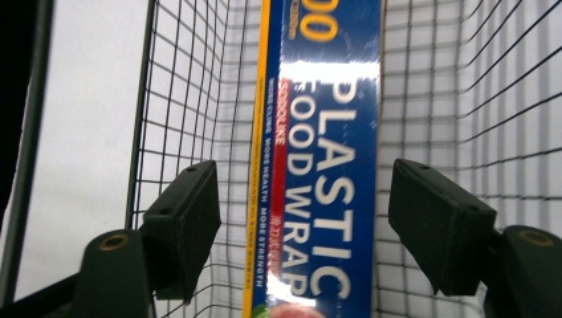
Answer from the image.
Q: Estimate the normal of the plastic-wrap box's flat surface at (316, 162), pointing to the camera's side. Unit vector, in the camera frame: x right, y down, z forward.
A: [-0.27, -0.10, -0.96]
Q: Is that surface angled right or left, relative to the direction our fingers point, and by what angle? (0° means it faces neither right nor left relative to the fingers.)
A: 18 degrees left
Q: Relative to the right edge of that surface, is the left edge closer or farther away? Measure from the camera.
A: farther away
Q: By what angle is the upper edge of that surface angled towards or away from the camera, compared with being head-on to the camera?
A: 5 degrees away from the camera
